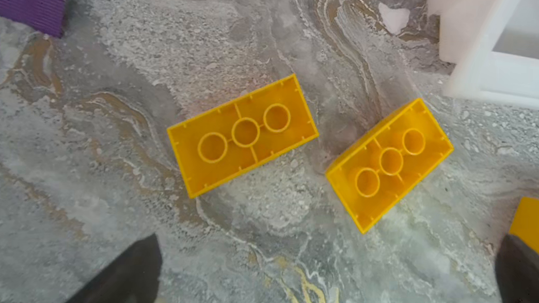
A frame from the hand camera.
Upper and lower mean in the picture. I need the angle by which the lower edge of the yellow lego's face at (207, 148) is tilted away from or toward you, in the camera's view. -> 4° toward me.
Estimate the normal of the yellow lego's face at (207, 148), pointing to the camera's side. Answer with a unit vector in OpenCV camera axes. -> x=0.12, y=-0.06, z=-0.99
